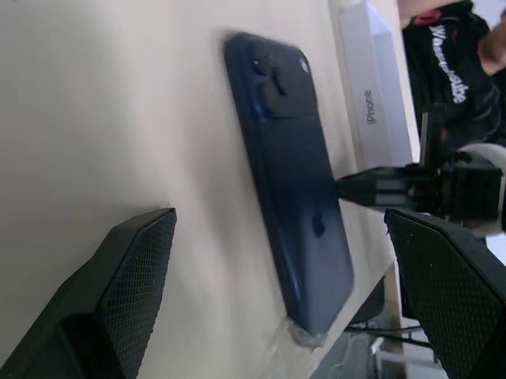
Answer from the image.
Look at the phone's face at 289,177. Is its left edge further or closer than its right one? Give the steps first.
Normal (right, down, forward): (0.78, -0.09, -0.62)
Result: closer
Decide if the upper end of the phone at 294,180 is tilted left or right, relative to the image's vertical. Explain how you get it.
Ends: upper 257,28; lower 331,333
Result: left
